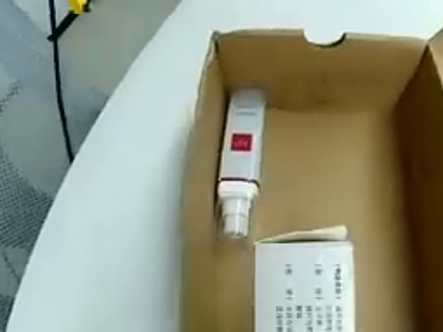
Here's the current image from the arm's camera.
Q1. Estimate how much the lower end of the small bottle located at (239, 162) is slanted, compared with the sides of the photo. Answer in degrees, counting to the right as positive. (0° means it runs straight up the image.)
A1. -6

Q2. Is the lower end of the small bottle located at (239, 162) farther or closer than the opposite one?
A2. Closer

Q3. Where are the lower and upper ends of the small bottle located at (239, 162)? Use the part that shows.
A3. (233, 237) and (248, 88)

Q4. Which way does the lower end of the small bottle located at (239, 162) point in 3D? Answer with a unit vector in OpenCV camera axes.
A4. (-0.10, 0.91, -0.40)

